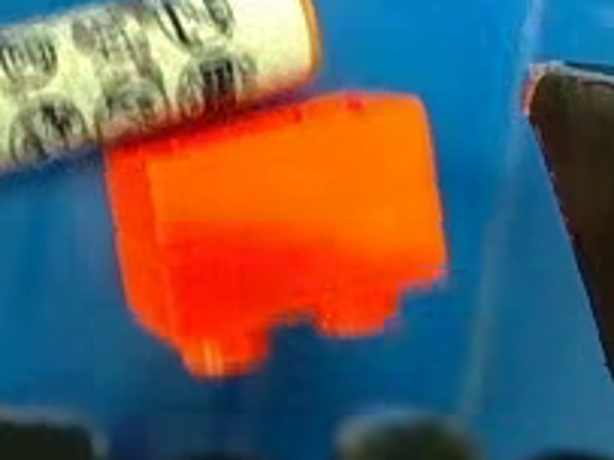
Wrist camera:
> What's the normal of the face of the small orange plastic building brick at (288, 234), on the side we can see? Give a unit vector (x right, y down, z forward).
[0.42, 0.11, -0.90]
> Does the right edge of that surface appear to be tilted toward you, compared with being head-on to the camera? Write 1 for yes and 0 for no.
0
